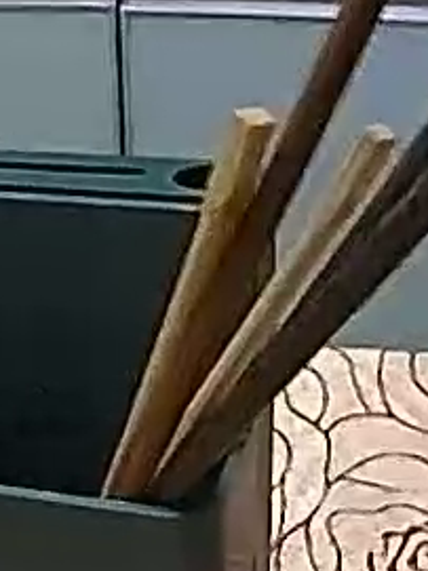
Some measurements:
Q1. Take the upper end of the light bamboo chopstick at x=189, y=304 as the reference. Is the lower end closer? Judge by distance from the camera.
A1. No

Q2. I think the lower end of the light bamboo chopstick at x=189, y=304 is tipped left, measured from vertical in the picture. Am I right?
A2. Yes

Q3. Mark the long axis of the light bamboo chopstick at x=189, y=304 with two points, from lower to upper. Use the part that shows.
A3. x=123, y=501 and x=255, y=106

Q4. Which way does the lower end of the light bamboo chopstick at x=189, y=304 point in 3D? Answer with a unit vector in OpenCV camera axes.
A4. (-0.27, 0.80, 0.53)

